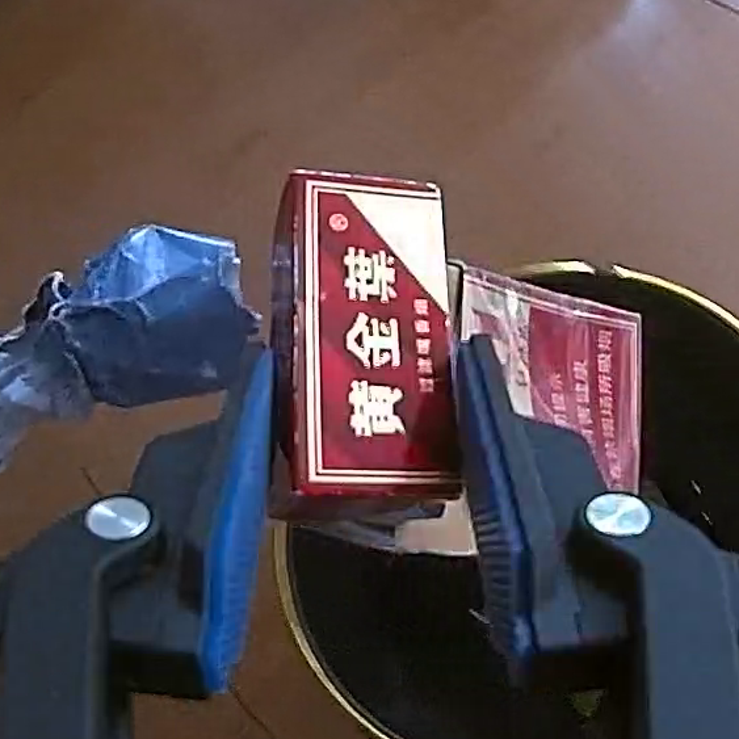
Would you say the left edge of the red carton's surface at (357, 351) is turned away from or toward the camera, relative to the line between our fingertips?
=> toward
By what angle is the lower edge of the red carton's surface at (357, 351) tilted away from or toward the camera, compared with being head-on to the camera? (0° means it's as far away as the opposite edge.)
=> toward by 13°
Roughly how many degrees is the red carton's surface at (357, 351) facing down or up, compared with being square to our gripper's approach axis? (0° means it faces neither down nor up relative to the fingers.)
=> up by 41°
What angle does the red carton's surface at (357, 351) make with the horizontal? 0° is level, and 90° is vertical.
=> 31°
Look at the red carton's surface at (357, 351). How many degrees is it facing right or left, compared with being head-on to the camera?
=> right by 13°
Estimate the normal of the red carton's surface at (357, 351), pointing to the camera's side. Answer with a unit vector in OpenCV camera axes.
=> [0.24, -0.19, -0.95]
